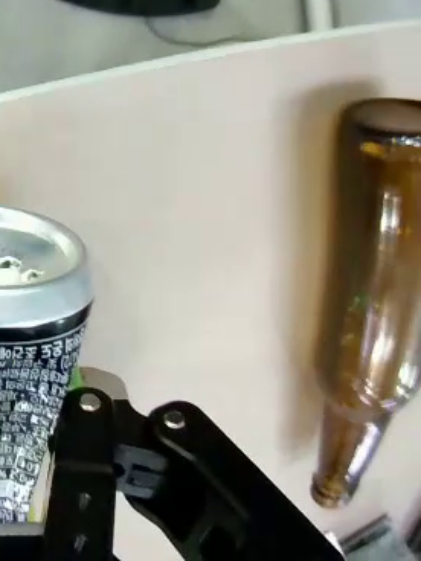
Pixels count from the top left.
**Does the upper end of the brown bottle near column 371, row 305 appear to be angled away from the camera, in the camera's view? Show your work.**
Ends: upper column 370, row 99; lower column 334, row 508
Axis, lower to upper (right, down, forward): [-0.11, -0.84, -0.54]
Result: no

